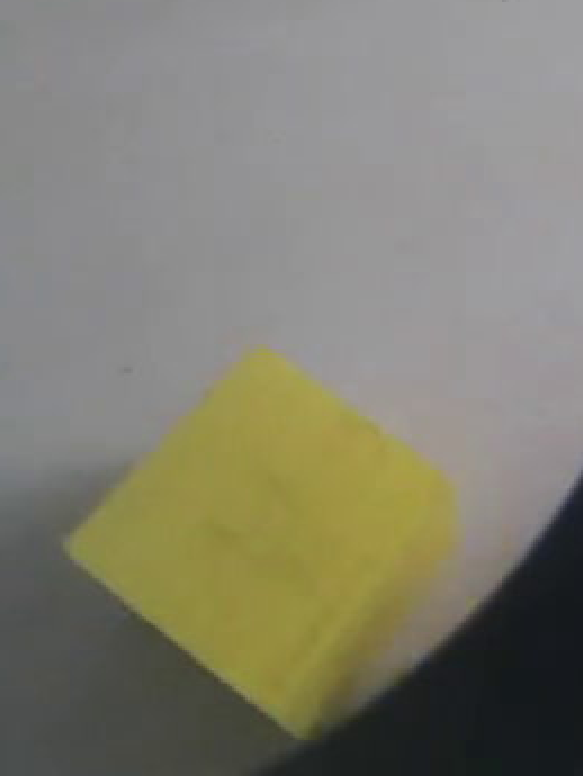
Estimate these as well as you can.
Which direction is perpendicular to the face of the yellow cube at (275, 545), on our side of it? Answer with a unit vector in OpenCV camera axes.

(-0.14, -0.34, -0.93)

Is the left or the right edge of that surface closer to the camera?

The right edge

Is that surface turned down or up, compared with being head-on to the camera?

Up

